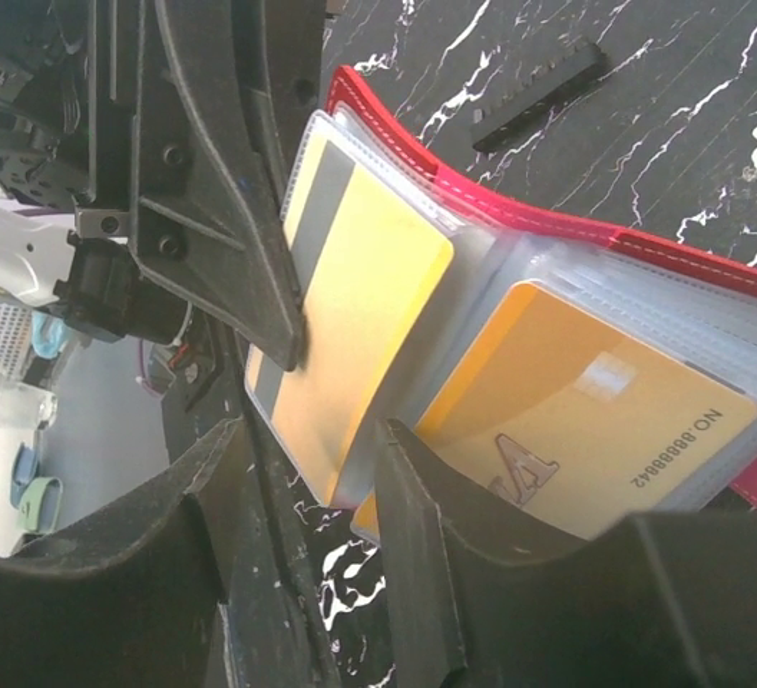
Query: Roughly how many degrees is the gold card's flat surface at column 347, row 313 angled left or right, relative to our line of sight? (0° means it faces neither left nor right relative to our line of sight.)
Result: left by 53 degrees
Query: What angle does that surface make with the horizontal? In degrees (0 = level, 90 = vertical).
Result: 20 degrees
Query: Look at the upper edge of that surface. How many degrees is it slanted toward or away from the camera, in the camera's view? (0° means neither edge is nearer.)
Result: toward by 6 degrees
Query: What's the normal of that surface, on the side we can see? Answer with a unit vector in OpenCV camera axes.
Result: (-0.76, 0.10, -0.64)
